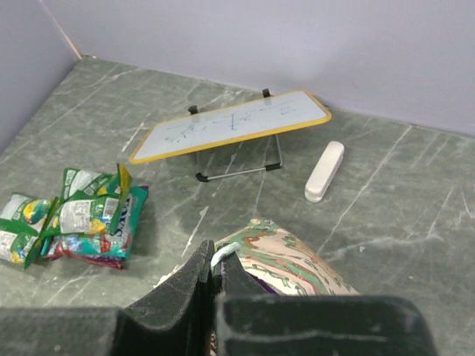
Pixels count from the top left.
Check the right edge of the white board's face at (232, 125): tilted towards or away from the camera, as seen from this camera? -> Towards.
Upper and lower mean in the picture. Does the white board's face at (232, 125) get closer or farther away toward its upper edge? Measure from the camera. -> Farther away.
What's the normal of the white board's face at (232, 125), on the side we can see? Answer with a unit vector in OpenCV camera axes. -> (-0.21, -0.89, -0.40)
